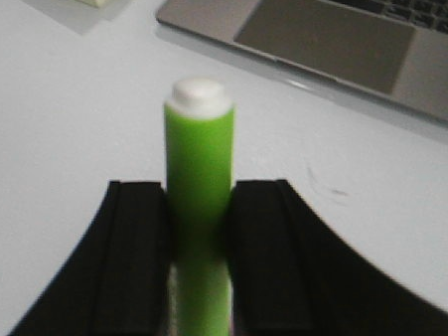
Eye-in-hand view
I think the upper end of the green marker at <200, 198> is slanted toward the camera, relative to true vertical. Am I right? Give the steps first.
Ends: upper <200, 78>; lower <200, 335>
Axis, lower to upper (right, down, forward): (0.03, -0.81, -0.58)
Up: (-0.03, -0.51, -0.86)
Result: no
